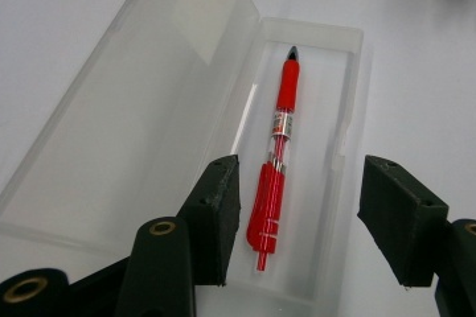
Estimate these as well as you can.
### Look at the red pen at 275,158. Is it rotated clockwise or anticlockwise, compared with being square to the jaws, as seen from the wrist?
clockwise

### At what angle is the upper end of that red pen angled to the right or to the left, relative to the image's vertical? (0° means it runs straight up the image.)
10° right

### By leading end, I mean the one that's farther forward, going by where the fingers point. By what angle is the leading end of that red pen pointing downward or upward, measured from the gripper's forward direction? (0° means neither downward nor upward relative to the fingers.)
49° up

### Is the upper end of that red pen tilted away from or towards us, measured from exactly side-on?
away

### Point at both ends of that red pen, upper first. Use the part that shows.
296,46 and 255,269

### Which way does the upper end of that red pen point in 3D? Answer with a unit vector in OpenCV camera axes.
x=0.21, y=-0.90, z=0.38

